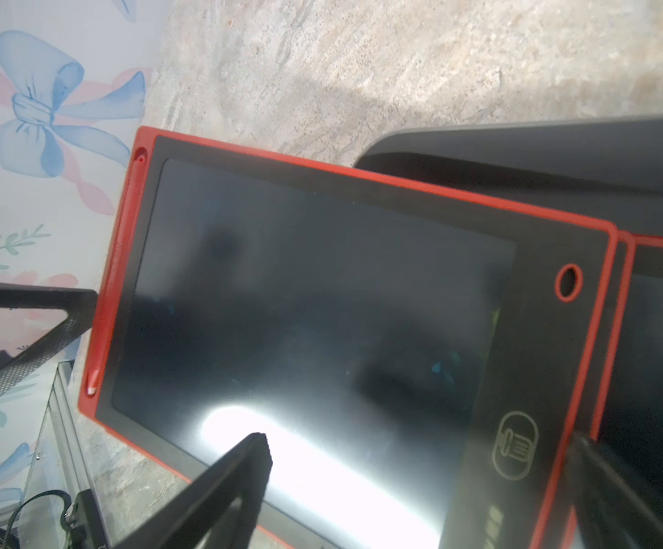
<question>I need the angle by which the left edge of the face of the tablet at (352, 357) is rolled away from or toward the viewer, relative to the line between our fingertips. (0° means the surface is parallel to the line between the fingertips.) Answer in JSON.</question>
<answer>{"direction": "away", "degrees": 18}</answer>
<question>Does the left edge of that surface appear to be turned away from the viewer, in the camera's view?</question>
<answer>yep</answer>
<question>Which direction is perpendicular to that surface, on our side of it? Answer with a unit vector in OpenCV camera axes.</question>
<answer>x=-0.57, y=-0.08, z=-0.82</answer>
